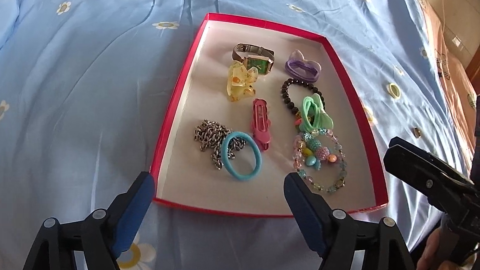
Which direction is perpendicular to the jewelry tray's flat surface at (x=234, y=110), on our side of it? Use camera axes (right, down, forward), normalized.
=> x=0.15, y=-0.52, z=-0.84
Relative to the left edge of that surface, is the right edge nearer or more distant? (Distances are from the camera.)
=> More distant
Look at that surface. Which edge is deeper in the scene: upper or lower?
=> Upper
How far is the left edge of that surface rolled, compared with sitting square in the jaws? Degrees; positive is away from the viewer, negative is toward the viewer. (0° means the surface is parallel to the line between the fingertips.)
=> -3
